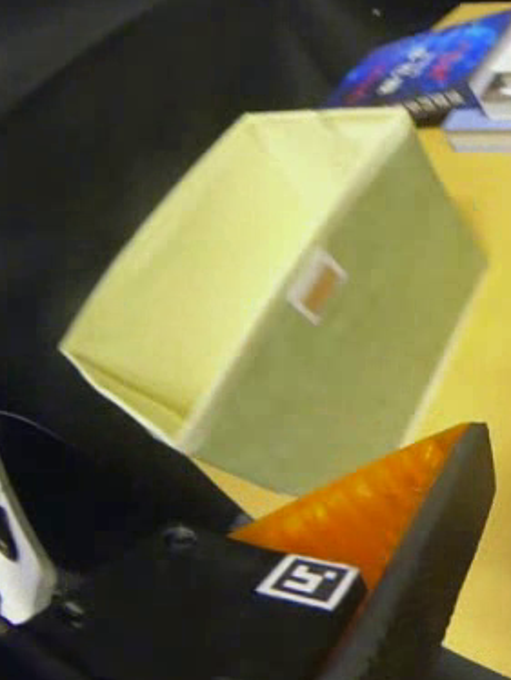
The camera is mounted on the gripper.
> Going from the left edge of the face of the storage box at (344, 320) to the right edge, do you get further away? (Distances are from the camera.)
yes
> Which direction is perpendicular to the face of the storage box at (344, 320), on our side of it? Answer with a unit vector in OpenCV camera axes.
[0.61, 0.24, -0.76]
